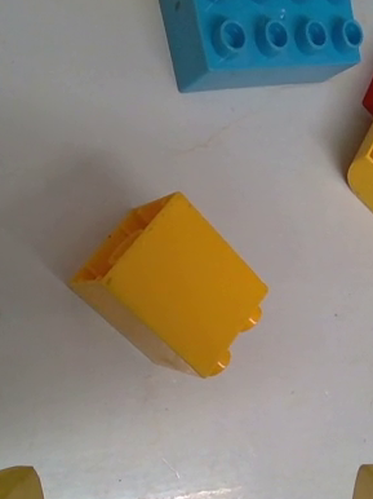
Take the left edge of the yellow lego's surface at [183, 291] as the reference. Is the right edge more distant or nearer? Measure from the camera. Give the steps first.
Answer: Normal (right, down, forward): x=0.45, y=-0.09, z=-0.89
Result: more distant
